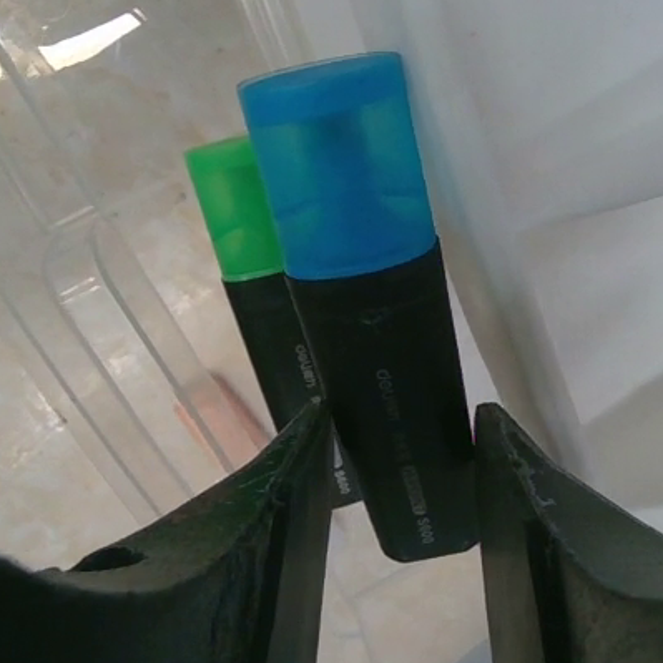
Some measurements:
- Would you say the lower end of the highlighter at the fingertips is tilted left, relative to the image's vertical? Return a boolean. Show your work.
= Ends: lower (431, 558); upper (310, 64)
Result: False
